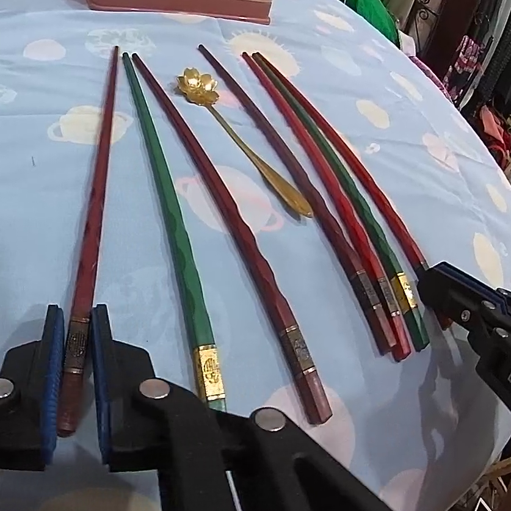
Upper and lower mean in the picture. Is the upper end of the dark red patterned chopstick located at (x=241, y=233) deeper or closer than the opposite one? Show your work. Ends: upper (x=133, y=55); lower (x=321, y=423)
Axis, lower to upper (right, down, forward): [-0.44, -0.83, 0.36]
Result: deeper
